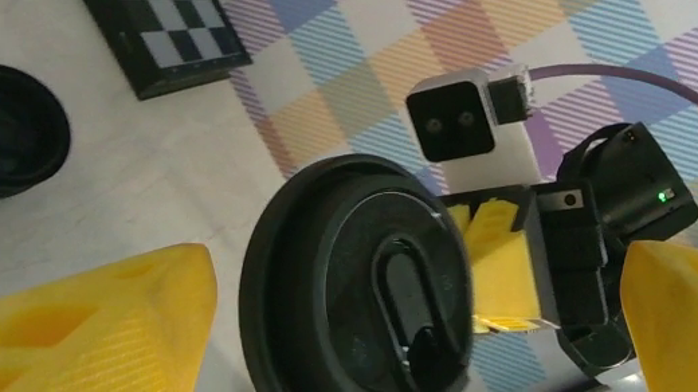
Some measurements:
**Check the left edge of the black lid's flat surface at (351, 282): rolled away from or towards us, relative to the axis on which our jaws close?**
towards

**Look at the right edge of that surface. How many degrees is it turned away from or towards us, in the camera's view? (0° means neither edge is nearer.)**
away by 41 degrees

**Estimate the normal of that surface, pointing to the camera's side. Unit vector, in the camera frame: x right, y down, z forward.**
[0.66, -0.17, -0.73]

